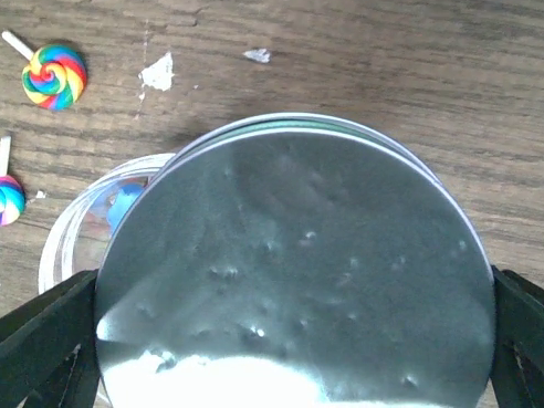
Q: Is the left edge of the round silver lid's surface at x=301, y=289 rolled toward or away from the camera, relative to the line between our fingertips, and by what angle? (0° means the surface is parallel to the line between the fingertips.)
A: 0 degrees
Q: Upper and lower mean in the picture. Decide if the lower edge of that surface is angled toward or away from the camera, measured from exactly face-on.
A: Away
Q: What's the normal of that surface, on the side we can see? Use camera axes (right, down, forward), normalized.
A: (-0.05, 0.22, -0.97)
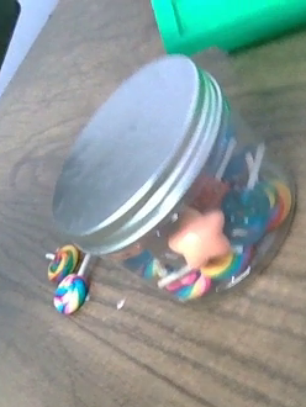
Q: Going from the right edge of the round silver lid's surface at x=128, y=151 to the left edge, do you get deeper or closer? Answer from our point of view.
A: Deeper
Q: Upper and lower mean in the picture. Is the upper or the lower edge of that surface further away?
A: Upper
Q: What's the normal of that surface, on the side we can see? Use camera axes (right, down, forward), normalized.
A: (-0.68, -0.51, -0.52)
